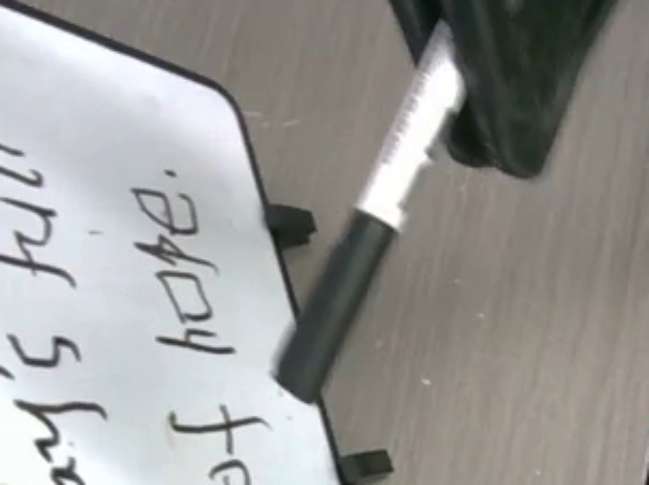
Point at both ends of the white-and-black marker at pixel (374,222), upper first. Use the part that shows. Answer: (464,35) and (291,395)
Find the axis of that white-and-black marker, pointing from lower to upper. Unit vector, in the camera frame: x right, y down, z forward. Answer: [0.43, -0.88, 0.18]
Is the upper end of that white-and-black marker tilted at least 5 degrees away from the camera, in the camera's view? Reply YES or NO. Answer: YES
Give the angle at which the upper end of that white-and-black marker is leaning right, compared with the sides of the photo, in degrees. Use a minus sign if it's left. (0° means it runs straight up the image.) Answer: 26
